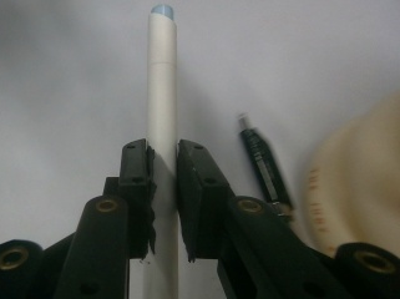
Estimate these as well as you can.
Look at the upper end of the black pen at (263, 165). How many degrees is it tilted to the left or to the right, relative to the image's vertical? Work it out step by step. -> Ends: upper (241, 115); lower (287, 218)
Result: 24 deg left
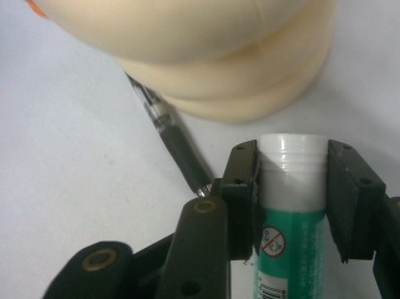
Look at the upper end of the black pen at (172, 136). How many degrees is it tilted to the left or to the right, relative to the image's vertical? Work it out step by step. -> Ends: upper (135, 71); lower (207, 195)
Result: 30 deg left
